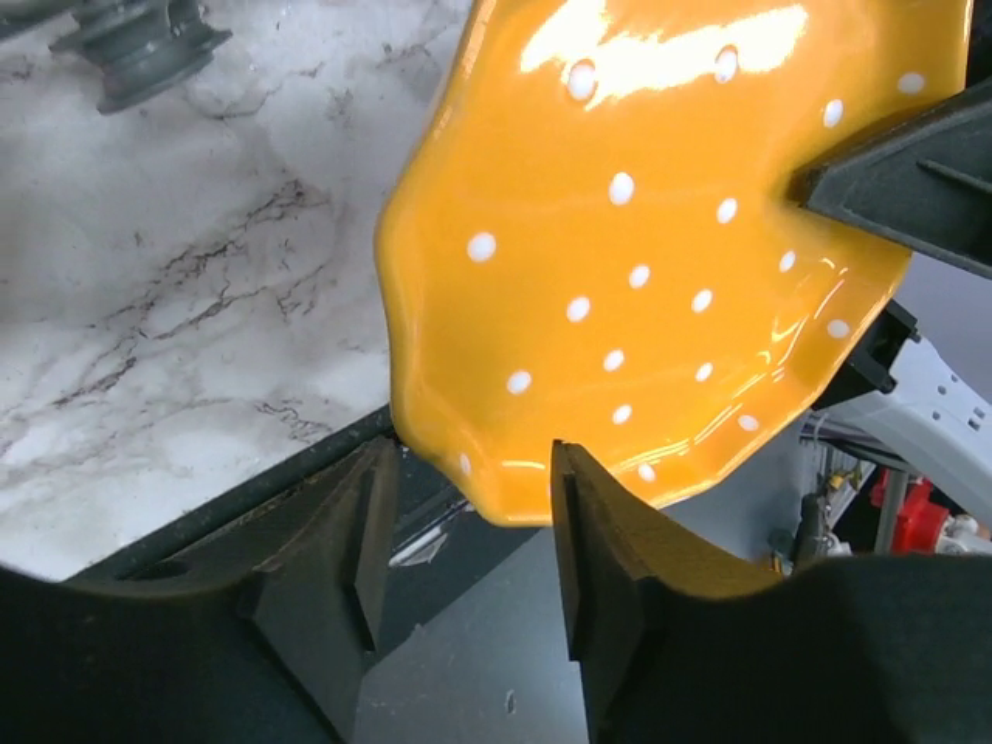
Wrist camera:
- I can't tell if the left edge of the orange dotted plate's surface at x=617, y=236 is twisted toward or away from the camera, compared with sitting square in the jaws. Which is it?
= toward
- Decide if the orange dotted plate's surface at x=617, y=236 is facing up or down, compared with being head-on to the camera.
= down
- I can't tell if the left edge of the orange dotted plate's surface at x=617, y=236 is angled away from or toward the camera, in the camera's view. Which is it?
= toward
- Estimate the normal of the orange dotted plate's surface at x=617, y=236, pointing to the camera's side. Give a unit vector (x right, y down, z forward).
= x=0.48, y=0.47, z=-0.74
